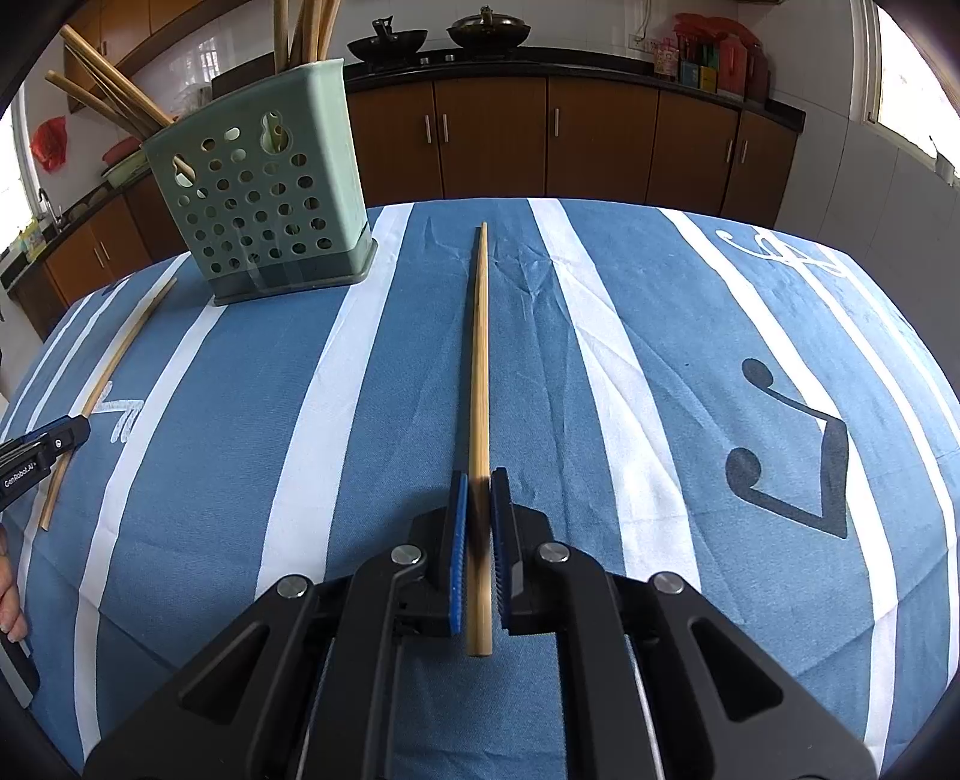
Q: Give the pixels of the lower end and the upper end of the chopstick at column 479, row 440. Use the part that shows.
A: column 477, row 656 and column 482, row 222
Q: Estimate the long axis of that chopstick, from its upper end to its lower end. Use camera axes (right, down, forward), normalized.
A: (-0.01, 0.72, -0.69)
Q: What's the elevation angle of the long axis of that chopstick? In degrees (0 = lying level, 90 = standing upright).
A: 4 degrees
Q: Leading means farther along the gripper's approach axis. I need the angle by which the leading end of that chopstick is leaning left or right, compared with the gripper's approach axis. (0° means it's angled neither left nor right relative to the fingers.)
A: right by 1 degree
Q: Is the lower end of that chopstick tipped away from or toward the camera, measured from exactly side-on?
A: toward the camera
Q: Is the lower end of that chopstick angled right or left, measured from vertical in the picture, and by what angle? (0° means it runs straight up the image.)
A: left by 1 degree
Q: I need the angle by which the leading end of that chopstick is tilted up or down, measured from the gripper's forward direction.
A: up by 32 degrees
